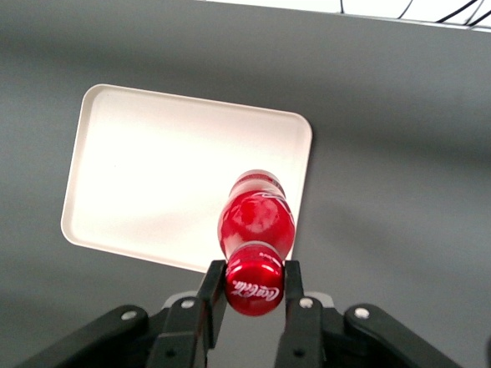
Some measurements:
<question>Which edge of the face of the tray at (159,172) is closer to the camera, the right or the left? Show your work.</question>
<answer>Normal (right, down, forward): x=-0.17, y=0.03, z=-0.98
Result: The right edge</answer>
